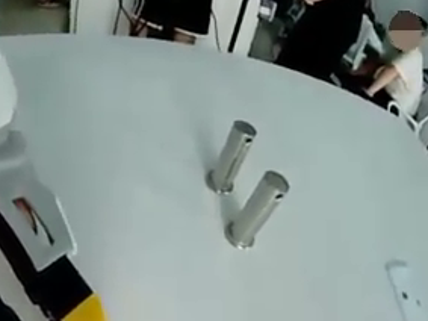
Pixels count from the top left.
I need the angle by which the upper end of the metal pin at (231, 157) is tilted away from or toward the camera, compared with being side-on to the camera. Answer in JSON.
{"direction": "toward", "degrees": 34}
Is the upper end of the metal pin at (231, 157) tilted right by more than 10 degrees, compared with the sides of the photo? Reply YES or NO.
YES
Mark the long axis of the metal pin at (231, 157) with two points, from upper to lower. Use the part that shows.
(247, 122) and (214, 191)
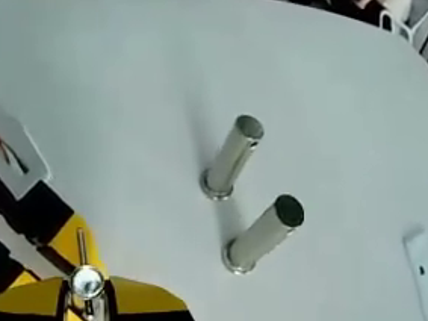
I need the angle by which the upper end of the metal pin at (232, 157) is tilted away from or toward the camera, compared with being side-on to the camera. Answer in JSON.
{"direction": "toward", "degrees": 44}
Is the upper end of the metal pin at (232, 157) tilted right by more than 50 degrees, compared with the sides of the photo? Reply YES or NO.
NO
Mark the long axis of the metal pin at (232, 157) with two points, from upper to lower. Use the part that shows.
(254, 117) and (209, 197)
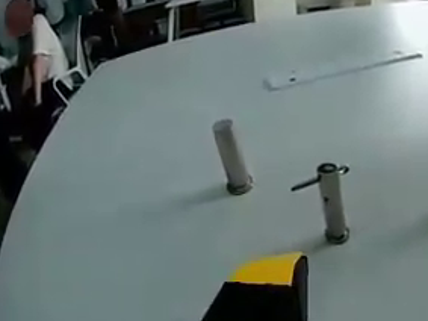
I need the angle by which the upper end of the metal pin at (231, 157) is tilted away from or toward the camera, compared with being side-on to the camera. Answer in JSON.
{"direction": "toward", "degrees": 31}
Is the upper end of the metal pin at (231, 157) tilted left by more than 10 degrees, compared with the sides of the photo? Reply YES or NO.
YES
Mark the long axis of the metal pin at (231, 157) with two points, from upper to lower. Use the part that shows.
(219, 120) and (244, 193)
